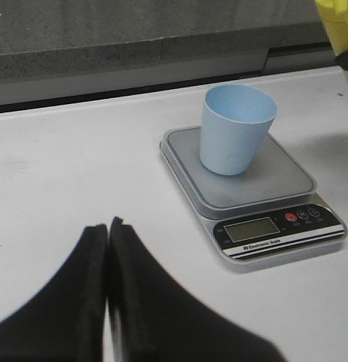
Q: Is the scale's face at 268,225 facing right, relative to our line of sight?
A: yes
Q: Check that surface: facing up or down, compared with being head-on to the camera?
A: up
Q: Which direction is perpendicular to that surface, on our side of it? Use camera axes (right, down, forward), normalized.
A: [0.17, -0.65, -0.74]
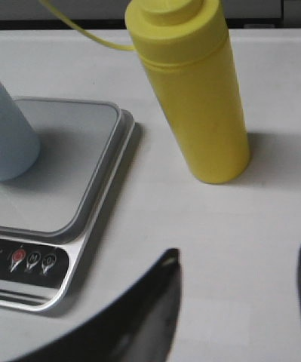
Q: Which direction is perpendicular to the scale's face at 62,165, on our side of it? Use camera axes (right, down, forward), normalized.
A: [-0.32, -0.49, -0.81]
